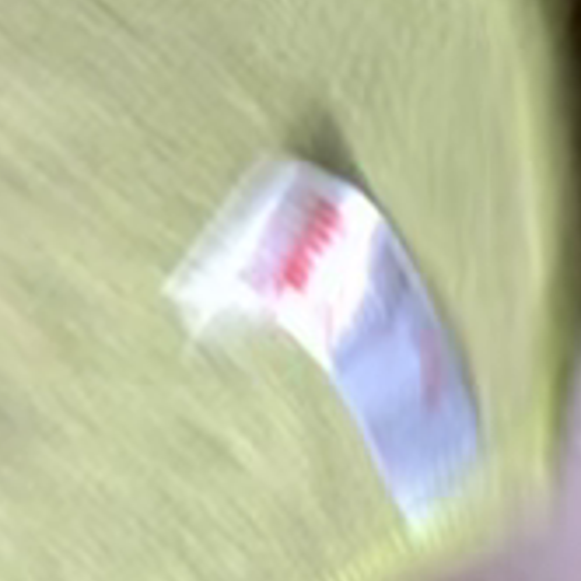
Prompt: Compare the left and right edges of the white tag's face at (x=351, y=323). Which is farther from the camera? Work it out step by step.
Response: Normal (right, down, forward): x=-0.49, y=0.49, z=-0.73
Result: left

